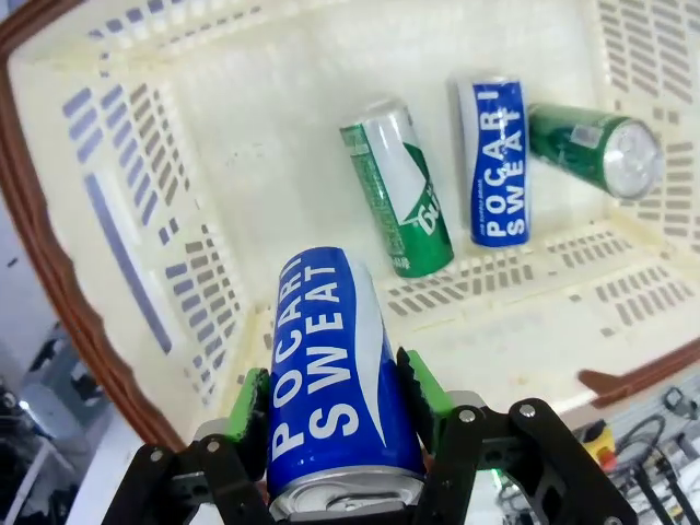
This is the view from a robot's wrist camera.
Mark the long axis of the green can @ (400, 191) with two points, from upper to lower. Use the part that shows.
(371, 107) and (428, 275)
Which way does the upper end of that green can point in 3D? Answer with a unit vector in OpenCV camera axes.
x=-0.35, y=-0.84, z=-0.41
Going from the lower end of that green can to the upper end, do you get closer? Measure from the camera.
yep
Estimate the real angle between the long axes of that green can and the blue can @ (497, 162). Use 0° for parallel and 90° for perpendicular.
10°
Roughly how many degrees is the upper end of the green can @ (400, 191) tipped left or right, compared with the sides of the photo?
left by 19°
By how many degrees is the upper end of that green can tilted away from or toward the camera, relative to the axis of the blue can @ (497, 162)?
toward by 2°
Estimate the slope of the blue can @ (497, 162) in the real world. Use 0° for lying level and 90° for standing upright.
1°
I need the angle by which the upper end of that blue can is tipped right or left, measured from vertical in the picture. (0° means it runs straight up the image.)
left by 4°
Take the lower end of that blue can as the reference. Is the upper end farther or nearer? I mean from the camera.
nearer
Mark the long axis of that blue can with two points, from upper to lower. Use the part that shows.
(489, 78) and (501, 247)
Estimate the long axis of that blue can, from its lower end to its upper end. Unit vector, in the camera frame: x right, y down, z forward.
x=-0.18, y=-0.89, z=-0.42
